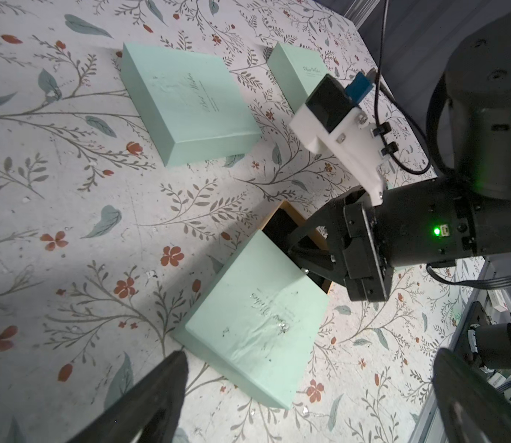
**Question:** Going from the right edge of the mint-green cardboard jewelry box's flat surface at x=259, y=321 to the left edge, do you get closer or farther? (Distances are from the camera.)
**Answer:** closer

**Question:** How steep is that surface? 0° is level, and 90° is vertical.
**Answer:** 2 degrees

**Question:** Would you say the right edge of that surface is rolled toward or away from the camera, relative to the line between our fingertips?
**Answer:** away from the camera

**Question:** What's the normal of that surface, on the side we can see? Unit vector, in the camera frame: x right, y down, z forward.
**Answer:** (0.46, -0.38, -0.80)

